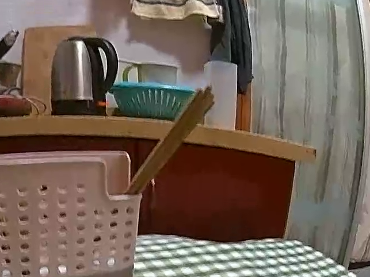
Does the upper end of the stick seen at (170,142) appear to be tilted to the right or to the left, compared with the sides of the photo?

right

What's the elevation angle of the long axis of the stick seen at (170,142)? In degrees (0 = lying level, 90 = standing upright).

55°

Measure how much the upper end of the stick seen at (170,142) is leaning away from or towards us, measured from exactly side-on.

towards by 13°

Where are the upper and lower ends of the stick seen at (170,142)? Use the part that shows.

(212,89) and (128,195)

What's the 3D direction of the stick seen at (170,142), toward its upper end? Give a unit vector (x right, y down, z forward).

x=0.62, y=-0.76, z=-0.18

